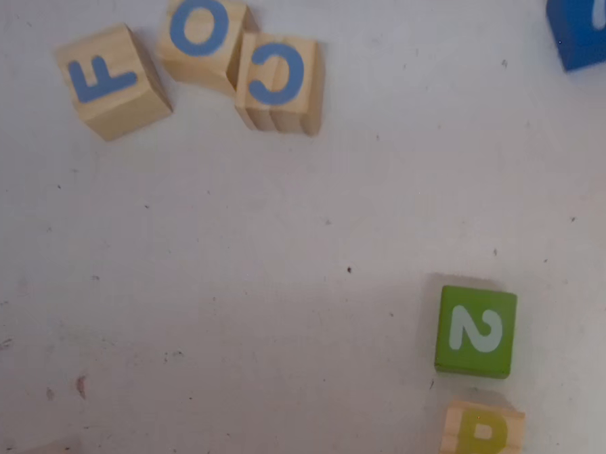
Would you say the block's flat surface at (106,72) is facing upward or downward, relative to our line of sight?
Up
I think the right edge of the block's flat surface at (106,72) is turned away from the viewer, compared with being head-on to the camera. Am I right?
No
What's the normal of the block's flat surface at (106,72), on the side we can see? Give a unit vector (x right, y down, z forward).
(-0.29, -0.36, -0.88)
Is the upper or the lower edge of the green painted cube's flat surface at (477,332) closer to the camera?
Lower
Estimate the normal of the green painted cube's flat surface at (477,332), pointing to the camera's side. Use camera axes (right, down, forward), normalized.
(-0.29, -0.37, -0.88)
